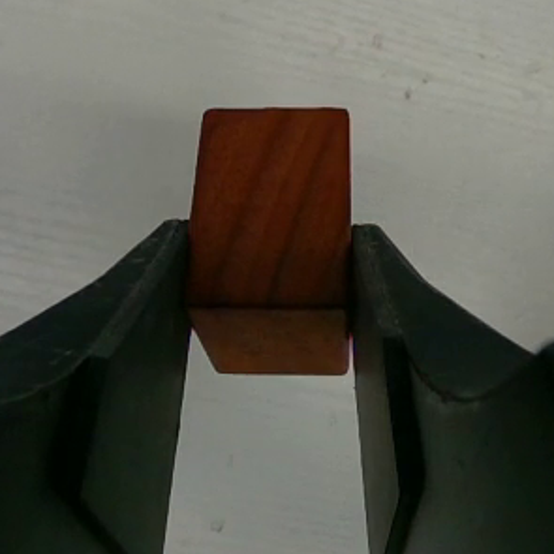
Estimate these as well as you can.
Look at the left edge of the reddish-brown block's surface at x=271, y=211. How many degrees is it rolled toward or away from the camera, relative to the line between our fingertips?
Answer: away by 6 deg
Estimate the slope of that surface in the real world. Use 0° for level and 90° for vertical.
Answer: 30 deg
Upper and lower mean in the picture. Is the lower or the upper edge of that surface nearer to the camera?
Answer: lower
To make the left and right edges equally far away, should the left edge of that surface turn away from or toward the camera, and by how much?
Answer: turn it toward the camera by 8 deg
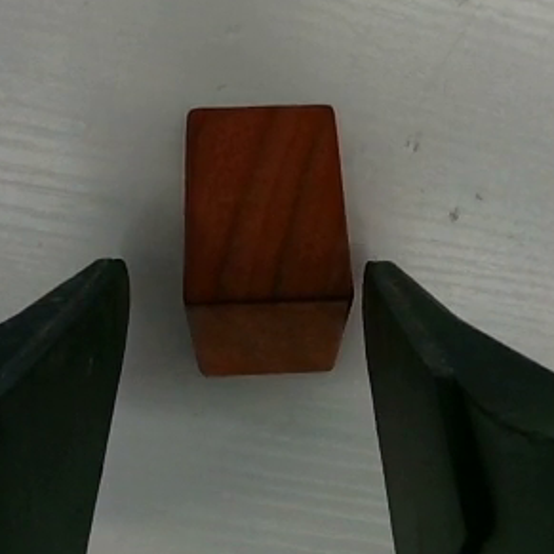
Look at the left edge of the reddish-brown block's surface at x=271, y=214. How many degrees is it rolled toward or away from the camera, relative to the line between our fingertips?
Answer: toward by 3 deg
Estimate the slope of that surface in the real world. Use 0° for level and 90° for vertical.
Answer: 26 deg
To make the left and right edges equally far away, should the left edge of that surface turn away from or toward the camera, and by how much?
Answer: turn it away from the camera by 3 deg
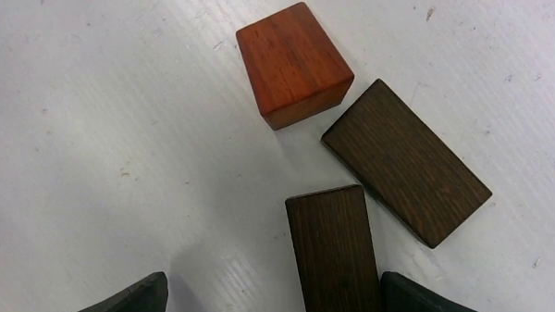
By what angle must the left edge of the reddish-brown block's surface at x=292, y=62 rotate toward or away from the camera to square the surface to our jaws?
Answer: turn it toward the camera by 17 deg
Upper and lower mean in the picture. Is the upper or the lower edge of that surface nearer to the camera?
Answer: lower
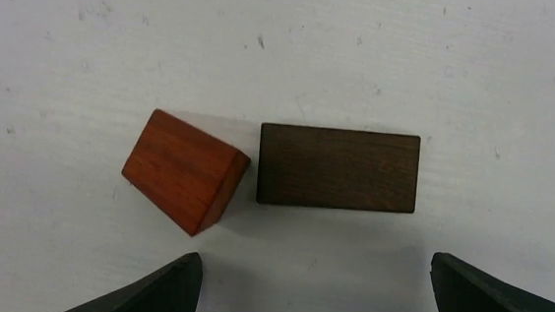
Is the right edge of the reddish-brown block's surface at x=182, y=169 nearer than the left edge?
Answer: yep
